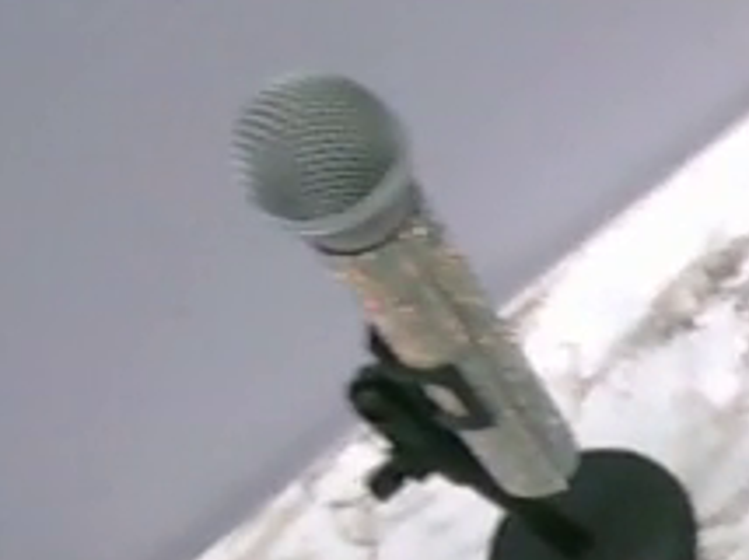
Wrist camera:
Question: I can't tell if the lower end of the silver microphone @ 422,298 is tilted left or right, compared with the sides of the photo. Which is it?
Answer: right

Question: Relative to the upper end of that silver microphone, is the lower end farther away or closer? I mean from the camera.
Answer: farther away

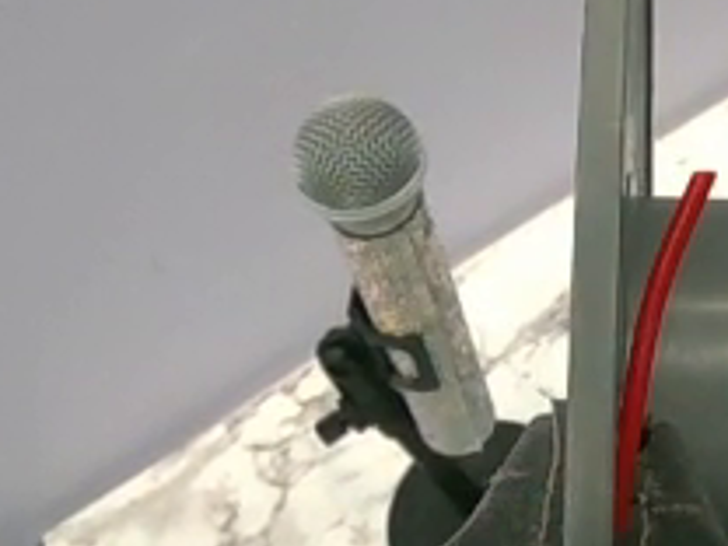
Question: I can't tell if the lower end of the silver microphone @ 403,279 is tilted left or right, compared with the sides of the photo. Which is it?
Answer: right

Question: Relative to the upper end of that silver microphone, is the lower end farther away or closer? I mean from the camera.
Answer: farther away

